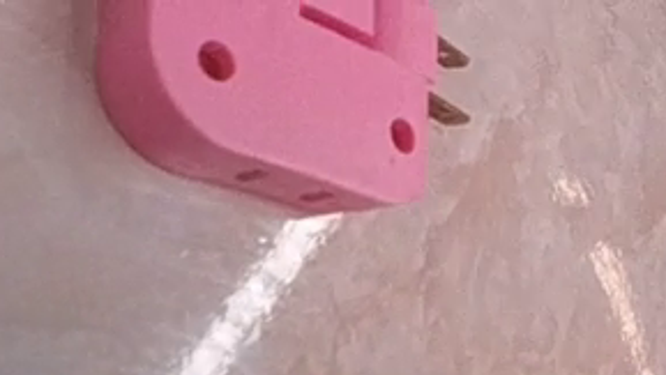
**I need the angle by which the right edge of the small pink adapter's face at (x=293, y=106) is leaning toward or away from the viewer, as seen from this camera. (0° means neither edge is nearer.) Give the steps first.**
Normal (right, down, forward): [0.68, -0.12, -0.72]
Result: 41° away

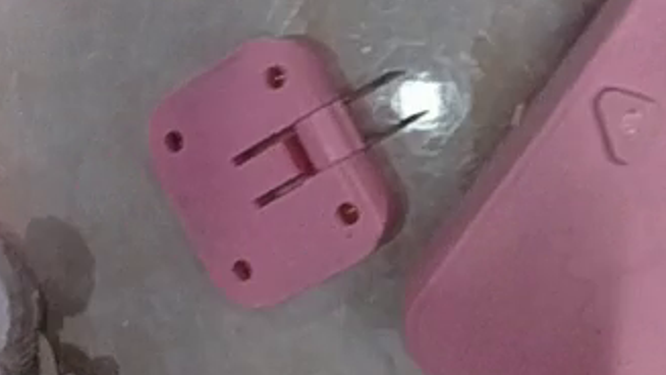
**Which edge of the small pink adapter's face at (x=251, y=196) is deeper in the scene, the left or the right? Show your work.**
Normal (right, down, forward): [-0.31, 0.18, -0.93]
Result: Left

